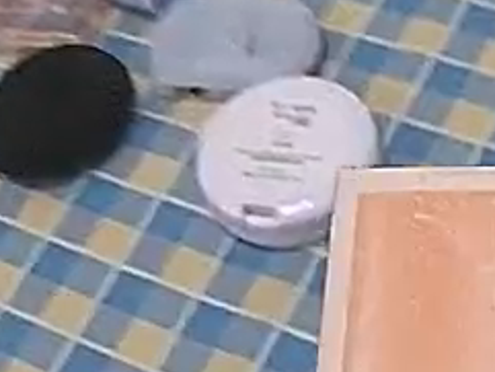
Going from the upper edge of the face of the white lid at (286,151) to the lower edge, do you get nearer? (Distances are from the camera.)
yes
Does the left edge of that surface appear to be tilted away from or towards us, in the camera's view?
away
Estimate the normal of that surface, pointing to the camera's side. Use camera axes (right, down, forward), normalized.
(-0.23, -0.60, -0.76)
